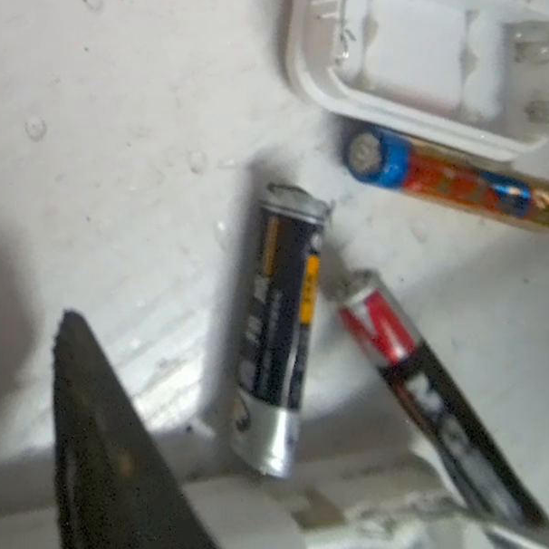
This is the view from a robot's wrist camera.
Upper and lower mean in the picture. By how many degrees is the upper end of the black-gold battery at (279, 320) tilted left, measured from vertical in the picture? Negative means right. -7
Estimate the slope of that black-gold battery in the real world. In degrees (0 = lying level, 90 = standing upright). 0°
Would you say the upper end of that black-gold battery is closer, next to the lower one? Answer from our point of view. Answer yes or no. Yes
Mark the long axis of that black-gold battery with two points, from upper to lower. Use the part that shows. (296, 187) and (259, 471)
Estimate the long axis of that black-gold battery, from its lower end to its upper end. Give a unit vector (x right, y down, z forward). (0.22, -0.97, -0.11)
